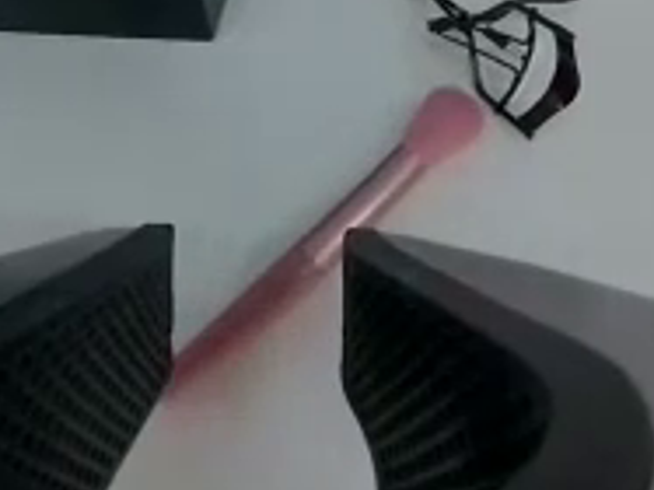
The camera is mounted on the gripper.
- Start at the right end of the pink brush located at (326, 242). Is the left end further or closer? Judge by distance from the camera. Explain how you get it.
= Ends: left (163, 382); right (470, 97)
Axis, right to left (right, down, forward): x=-0.71, y=0.66, z=-0.25
Result: Closer
